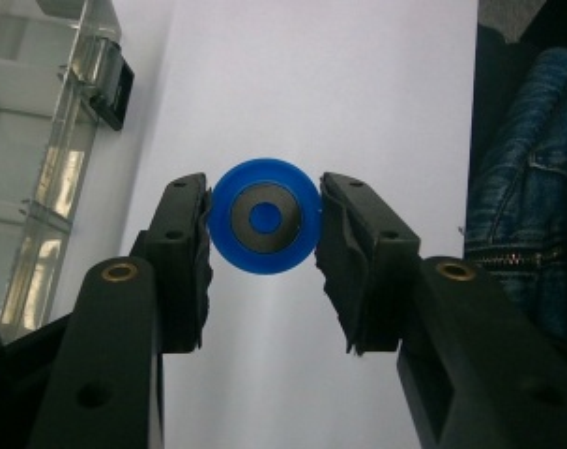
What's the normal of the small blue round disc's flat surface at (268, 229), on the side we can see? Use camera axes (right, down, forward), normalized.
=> x=0.11, y=0.12, z=-0.99
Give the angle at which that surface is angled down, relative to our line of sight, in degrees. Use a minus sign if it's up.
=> 8
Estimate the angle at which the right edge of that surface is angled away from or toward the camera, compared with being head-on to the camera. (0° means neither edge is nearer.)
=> 4° away from the camera
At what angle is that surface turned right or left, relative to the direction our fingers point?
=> 0°
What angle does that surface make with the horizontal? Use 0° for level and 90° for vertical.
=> 19°
